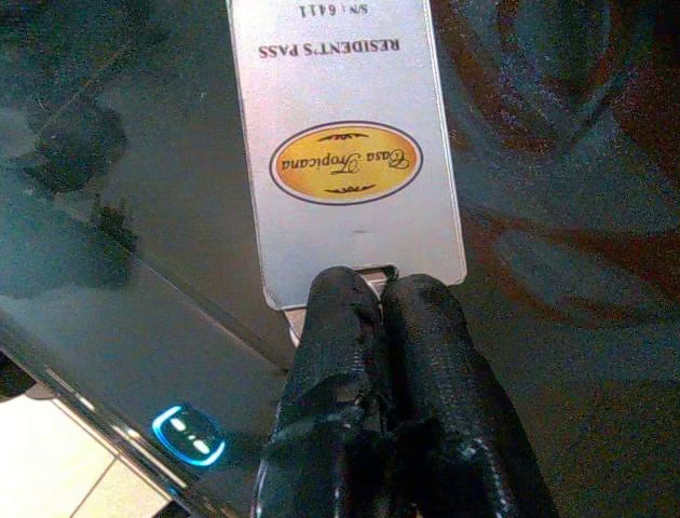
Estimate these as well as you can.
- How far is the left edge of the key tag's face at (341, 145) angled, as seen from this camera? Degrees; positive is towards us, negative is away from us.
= 6
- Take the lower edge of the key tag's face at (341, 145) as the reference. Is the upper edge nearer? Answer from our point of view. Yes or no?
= No
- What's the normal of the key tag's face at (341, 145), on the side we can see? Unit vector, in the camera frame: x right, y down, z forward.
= (0.09, -0.07, -0.99)
